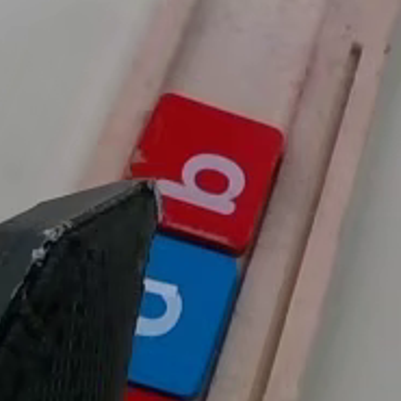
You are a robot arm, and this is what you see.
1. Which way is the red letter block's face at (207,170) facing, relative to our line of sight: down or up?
up
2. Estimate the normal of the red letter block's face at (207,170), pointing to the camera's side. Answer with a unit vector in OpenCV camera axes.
x=0.02, y=-0.36, z=-0.93
